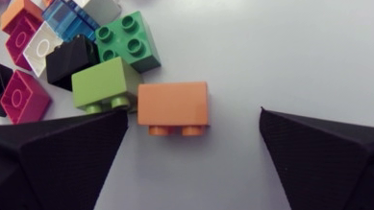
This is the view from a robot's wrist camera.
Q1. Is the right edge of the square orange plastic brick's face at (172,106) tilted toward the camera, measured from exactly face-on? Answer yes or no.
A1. Yes.

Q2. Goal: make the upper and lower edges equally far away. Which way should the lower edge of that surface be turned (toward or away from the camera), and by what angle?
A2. Turn it away from the camera by 6 degrees.

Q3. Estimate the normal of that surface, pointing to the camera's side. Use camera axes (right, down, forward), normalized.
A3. x=-0.15, y=-0.11, z=-0.98

